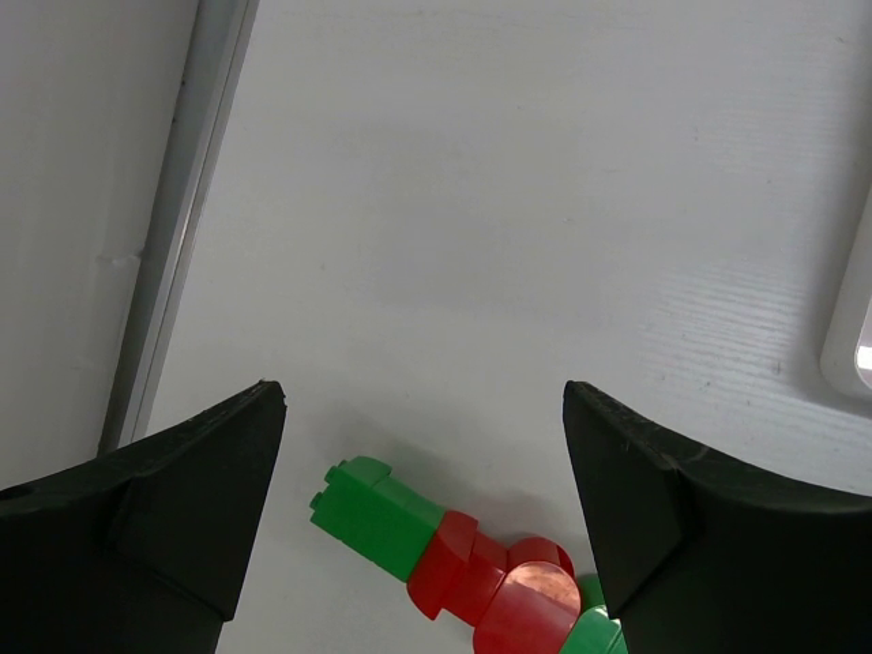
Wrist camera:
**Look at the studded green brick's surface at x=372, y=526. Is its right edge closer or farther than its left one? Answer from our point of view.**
Closer

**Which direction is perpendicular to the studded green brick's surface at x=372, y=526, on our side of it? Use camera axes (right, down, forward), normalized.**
[-0.20, -0.18, -0.96]

